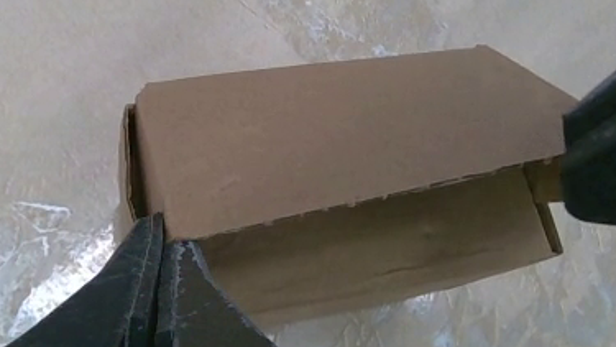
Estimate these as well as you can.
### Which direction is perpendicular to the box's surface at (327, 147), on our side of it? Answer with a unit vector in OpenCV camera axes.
(0.10, -0.73, -0.68)

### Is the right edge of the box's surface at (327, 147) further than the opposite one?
Yes.

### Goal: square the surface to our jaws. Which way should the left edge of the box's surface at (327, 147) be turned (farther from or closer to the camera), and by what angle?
Turn it 1 degree closer to the camera.

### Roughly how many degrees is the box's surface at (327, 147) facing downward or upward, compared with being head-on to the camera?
50 degrees up.

